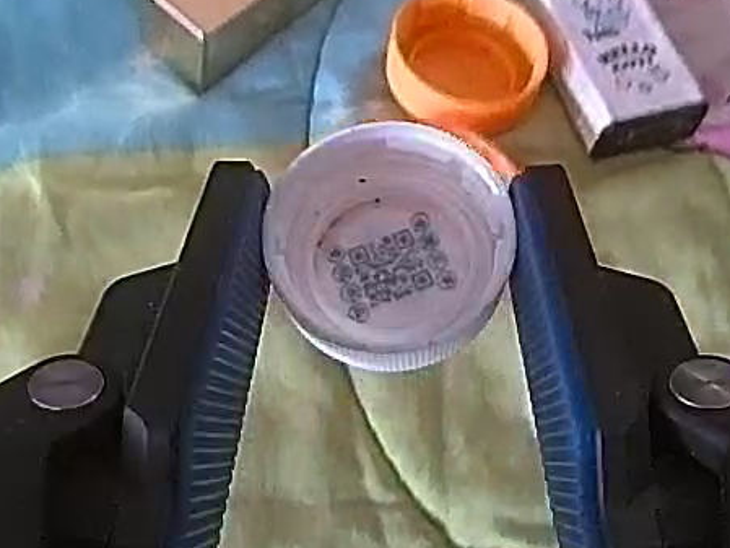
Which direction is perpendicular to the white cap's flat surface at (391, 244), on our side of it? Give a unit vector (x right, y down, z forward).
[0.09, -0.03, -1.00]
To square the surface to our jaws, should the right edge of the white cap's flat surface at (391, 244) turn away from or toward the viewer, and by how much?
turn it toward the viewer by 6°
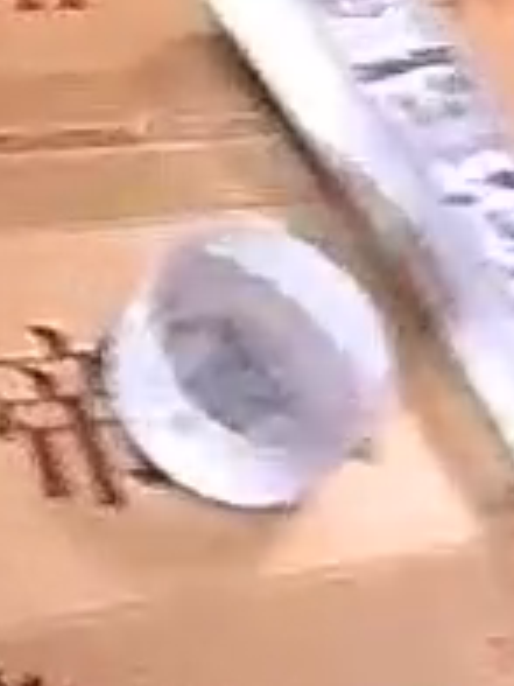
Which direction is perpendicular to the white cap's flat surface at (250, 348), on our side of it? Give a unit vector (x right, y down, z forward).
[0.44, -0.44, -0.78]
